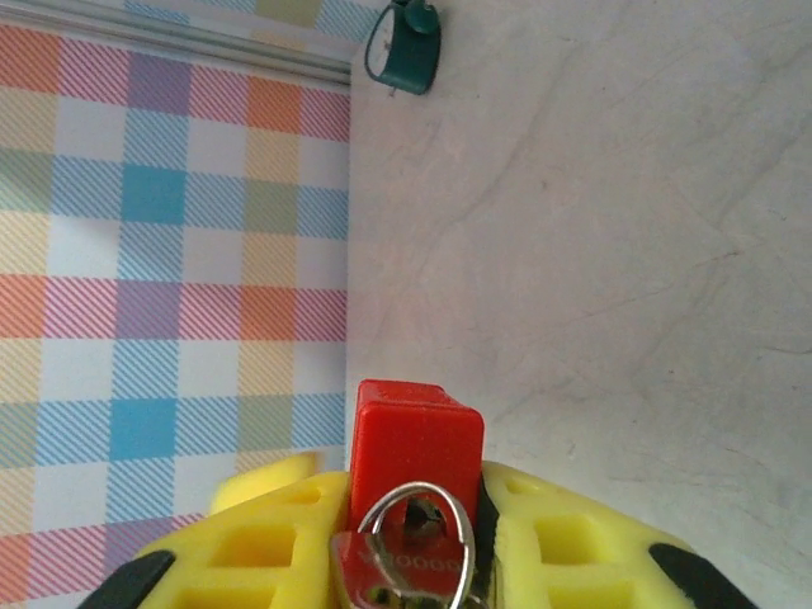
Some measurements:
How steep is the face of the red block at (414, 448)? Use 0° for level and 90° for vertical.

68 degrees

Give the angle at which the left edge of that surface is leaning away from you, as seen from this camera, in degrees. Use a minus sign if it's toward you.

-3

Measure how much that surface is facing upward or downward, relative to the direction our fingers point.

29 degrees up

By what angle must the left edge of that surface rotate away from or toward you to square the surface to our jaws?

turn it 2 degrees away from me

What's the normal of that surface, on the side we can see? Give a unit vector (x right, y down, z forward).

(0.03, -0.05, -1.00)

